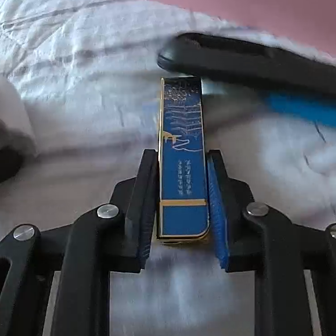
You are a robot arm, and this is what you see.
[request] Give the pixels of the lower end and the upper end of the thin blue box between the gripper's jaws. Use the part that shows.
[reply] [181, 243] and [183, 76]
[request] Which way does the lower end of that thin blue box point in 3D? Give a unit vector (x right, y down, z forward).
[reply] [-0.04, 0.91, -0.42]
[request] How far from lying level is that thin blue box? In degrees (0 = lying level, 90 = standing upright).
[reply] 3°
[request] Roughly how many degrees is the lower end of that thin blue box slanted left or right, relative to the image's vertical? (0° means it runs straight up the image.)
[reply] Left by 1°
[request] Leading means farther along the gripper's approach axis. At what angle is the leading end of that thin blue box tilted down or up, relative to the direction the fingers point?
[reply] Up by 34°
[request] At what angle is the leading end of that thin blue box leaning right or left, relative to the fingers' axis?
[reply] Right by 1°
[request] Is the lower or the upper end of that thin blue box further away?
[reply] Upper
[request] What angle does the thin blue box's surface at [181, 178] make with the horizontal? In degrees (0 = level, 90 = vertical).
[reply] 6°
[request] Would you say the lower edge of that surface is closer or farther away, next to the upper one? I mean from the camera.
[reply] Closer
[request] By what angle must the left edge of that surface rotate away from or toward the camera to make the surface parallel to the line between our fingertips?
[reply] Turn it away from the camera by 1°
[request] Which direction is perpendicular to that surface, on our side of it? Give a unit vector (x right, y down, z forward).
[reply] [-0.01, -0.42, -0.91]
